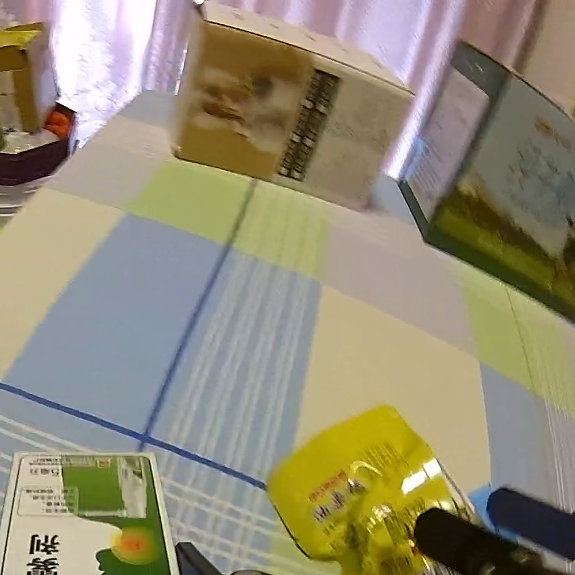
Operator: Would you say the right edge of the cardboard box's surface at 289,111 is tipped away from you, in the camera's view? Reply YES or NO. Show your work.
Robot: Normal (right, down, forward): x=0.11, y=0.64, z=-0.77
Result: YES
